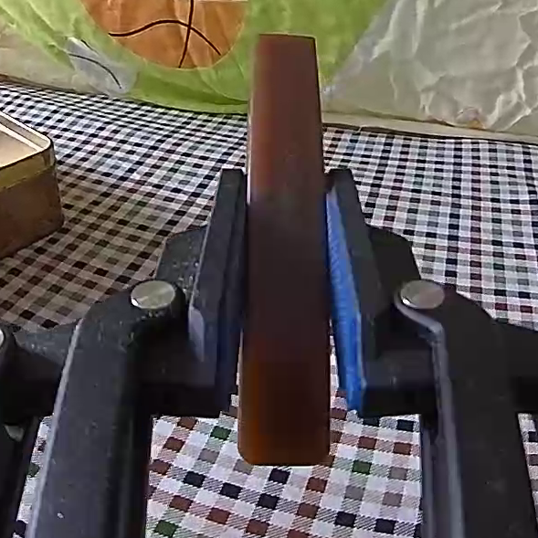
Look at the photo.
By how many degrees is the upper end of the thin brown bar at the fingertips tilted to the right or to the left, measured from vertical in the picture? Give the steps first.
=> Ends: upper (283, 34); lower (292, 465)
Result: 1° left.
